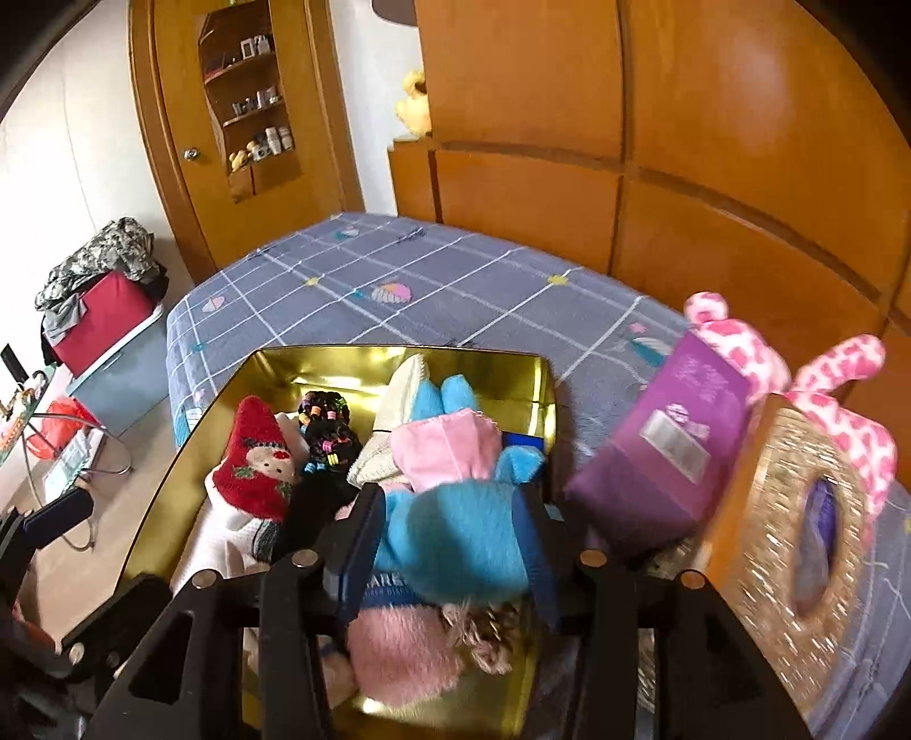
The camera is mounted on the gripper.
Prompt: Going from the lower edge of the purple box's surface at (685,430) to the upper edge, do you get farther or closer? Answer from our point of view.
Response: farther

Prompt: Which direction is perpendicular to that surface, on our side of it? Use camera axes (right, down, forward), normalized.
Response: x=0.03, y=-0.63, z=-0.78

